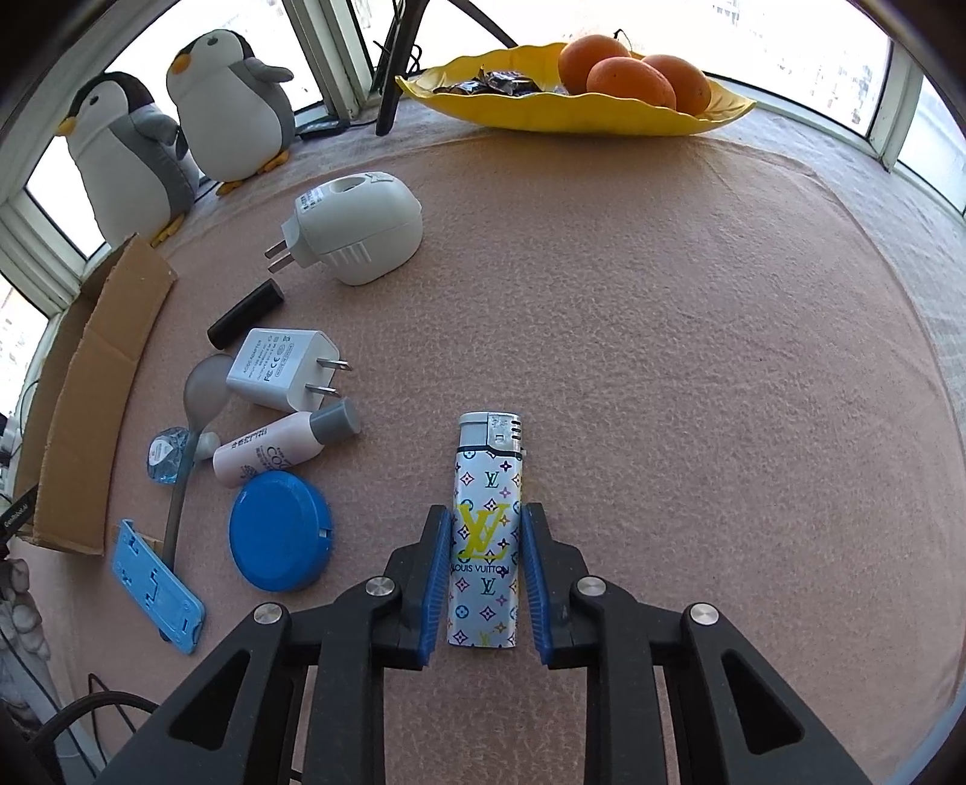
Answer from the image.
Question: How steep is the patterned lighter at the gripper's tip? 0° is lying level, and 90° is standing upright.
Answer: 4°.

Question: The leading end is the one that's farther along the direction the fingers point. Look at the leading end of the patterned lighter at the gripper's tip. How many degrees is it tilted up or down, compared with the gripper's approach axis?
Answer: 57° up.

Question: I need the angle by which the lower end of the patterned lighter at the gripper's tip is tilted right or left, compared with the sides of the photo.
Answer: 2° left.

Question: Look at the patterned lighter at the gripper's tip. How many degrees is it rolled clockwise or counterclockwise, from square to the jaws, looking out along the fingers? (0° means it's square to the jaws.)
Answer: 2° clockwise.

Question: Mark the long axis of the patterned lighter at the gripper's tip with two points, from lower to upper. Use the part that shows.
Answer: (482, 649) and (490, 411)

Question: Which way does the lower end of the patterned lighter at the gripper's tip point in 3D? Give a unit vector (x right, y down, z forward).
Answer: [-0.04, 0.92, -0.38]

